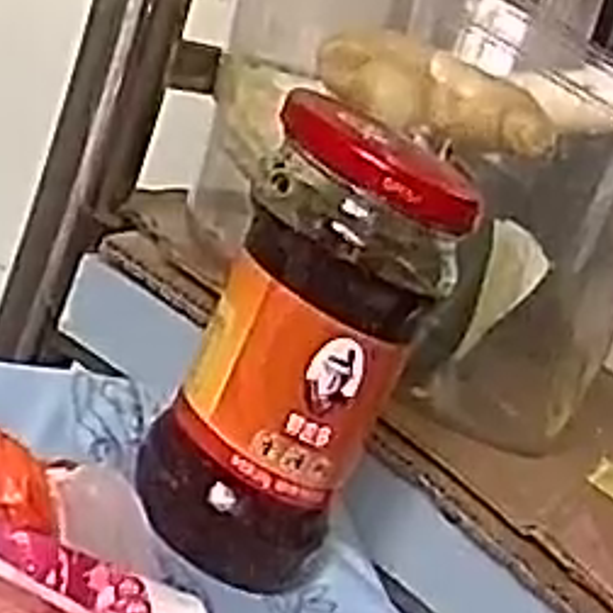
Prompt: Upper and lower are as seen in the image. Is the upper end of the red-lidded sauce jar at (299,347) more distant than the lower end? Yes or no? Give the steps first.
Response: Ends: upper (378,119); lower (203,569)
Axis, lower to upper (right, down, forward): (0.40, -0.88, -0.25)
Result: No

